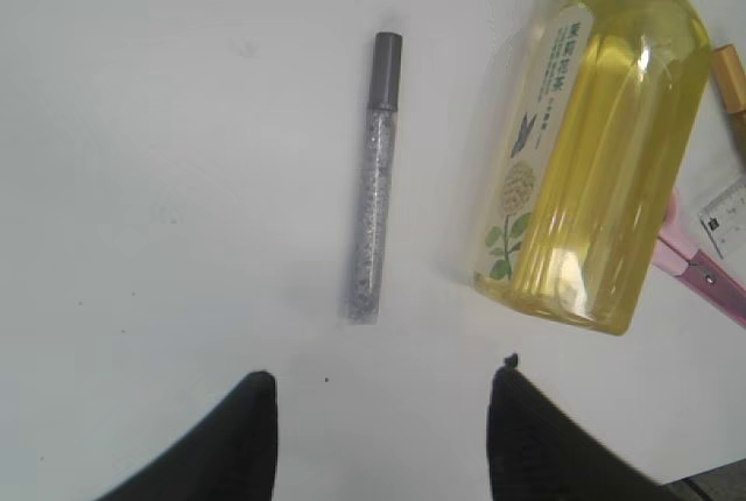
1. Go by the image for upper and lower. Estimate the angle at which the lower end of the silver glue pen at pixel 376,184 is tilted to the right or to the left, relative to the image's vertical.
Left by 5°.
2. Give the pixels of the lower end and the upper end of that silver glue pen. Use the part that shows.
363,323 and 389,32
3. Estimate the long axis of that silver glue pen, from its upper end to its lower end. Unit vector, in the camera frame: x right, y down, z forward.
(-0.09, 0.99, 0.09)
